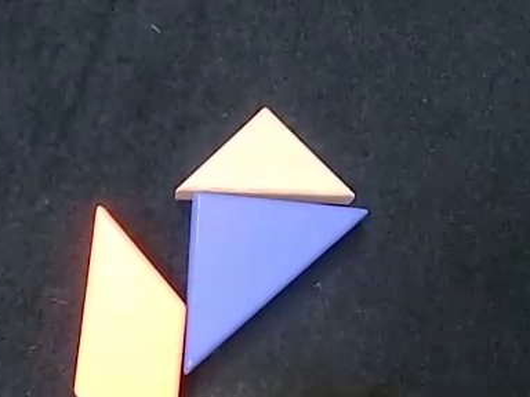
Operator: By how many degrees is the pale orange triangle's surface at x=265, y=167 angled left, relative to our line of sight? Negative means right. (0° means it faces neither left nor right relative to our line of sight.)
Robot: -8
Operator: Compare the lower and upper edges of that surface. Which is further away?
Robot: upper
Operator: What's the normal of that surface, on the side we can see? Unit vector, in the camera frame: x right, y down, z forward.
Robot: x=0.12, y=-0.31, z=-0.94
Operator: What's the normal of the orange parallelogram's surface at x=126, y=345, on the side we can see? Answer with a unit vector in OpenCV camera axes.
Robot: x=-0.05, y=-0.24, z=-0.97
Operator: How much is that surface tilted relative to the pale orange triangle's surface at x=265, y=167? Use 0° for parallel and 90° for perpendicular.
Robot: 11°
